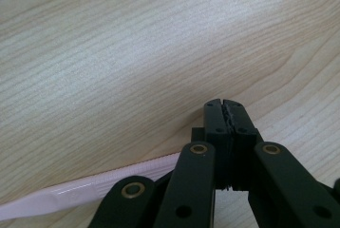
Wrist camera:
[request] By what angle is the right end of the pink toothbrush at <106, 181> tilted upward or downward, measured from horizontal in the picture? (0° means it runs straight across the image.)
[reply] 19° upward
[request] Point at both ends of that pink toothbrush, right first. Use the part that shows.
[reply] <179, 157> and <0, 217>
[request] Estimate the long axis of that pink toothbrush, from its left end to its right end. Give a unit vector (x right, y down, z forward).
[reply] (0.96, -0.29, 0.00)
